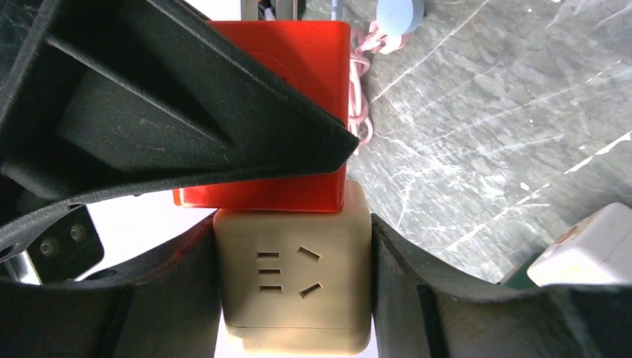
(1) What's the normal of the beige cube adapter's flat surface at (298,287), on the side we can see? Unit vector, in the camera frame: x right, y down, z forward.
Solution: (-0.07, 0.21, -0.98)
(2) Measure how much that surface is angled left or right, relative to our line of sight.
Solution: left by 8 degrees
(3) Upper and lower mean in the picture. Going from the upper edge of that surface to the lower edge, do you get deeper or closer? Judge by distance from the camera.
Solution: deeper
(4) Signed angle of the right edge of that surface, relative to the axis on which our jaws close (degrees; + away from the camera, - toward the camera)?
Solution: -4
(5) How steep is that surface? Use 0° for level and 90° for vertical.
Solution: 65 degrees
